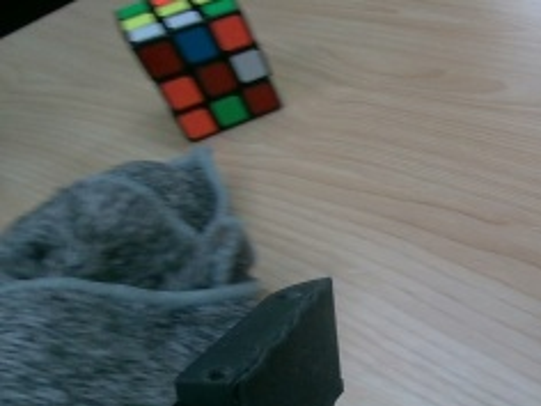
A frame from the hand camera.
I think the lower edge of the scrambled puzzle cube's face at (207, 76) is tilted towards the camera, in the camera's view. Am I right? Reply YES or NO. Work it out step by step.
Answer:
Normal (right, down, forward): x=0.22, y=0.54, z=-0.81
Result: NO
